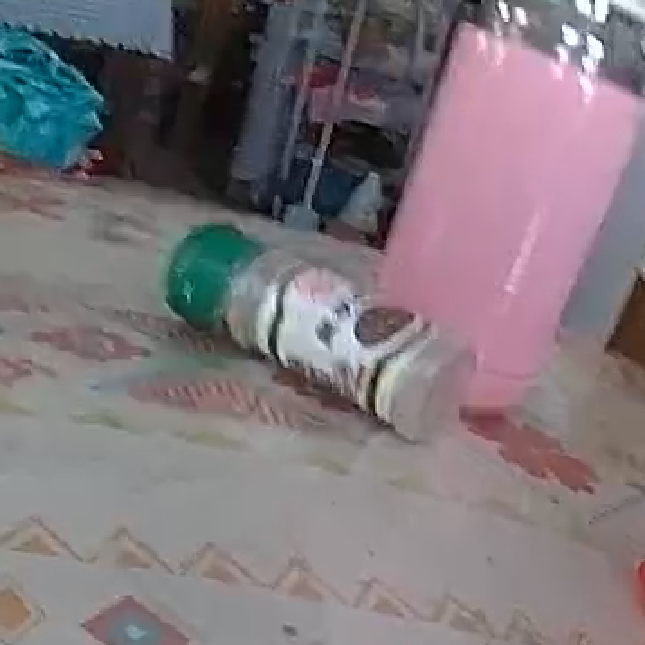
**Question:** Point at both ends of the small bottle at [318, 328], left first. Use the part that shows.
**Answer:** [170, 257] and [460, 407]

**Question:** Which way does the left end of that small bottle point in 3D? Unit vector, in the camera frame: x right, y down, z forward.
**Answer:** [-0.81, -0.42, 0.41]

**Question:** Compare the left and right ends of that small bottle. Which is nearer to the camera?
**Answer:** The right end

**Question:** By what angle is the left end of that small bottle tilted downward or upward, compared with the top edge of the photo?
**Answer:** 27° upward

